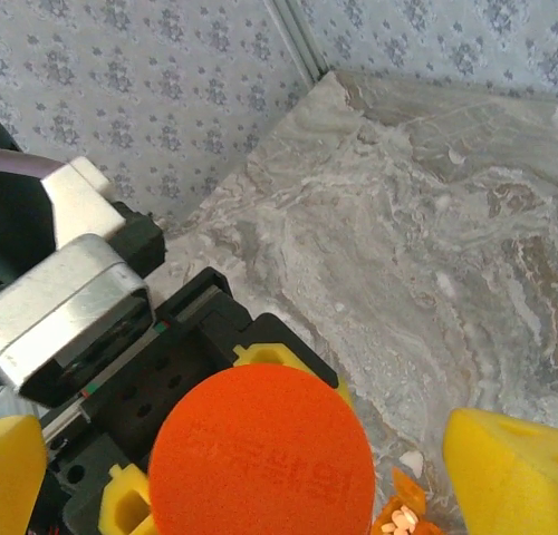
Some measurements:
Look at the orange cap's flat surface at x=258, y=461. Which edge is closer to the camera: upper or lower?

Lower.

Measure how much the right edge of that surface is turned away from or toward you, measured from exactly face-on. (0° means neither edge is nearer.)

Toward by 5 degrees.

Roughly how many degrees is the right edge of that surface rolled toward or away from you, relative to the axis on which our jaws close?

Toward by 6 degrees.

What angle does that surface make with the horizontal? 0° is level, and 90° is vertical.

24 degrees.

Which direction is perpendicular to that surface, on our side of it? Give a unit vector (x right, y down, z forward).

(-0.04, -0.58, -0.82)

